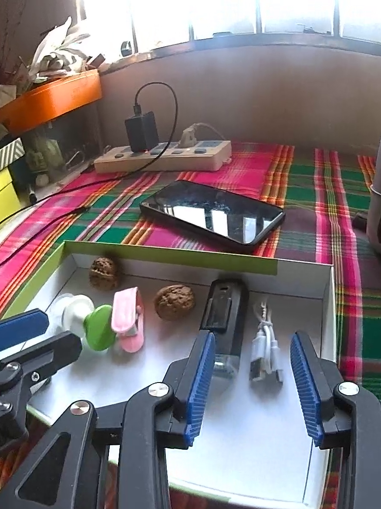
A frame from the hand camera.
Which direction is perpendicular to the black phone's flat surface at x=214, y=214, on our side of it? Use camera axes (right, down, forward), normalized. (-0.18, -0.74, -0.65)
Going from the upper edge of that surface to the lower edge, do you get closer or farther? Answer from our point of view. Closer
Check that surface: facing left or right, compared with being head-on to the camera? Left
